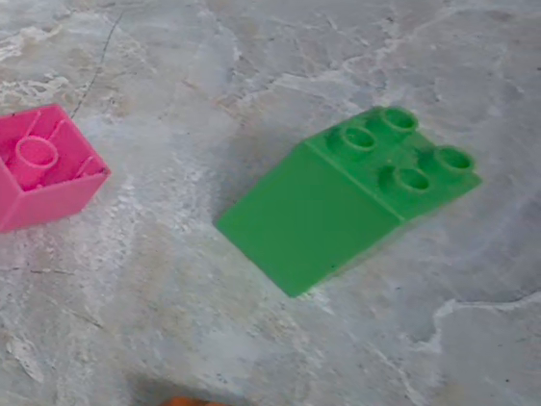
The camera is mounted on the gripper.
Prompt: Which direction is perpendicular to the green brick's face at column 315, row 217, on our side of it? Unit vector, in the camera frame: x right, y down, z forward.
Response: (-0.49, 0.28, -0.82)

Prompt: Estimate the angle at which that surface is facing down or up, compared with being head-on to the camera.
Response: down by 19°

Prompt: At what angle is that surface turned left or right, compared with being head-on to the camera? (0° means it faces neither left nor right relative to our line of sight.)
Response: left by 29°

